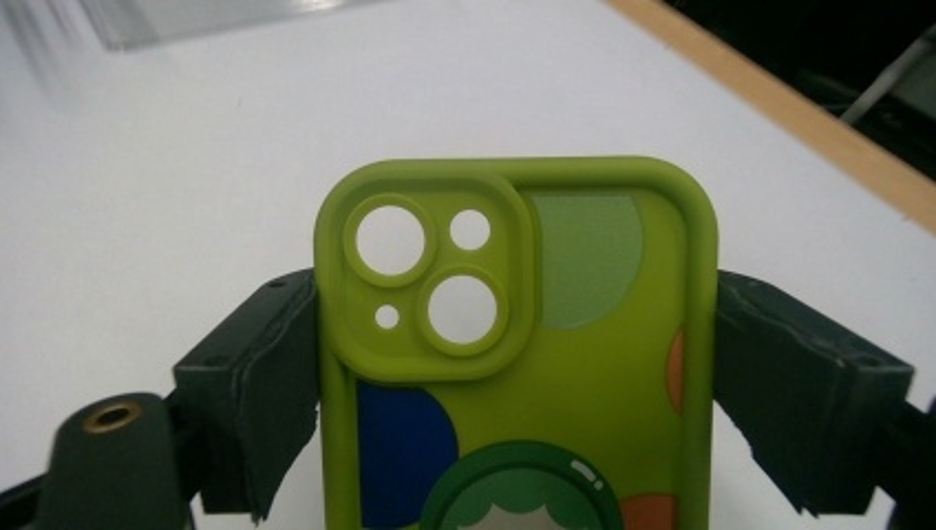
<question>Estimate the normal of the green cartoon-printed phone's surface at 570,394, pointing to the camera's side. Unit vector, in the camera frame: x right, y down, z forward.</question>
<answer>x=-0.01, y=0.05, z=-1.00</answer>
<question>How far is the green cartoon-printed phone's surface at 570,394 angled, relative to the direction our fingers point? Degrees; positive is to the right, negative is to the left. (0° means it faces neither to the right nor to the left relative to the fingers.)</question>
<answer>-1</answer>
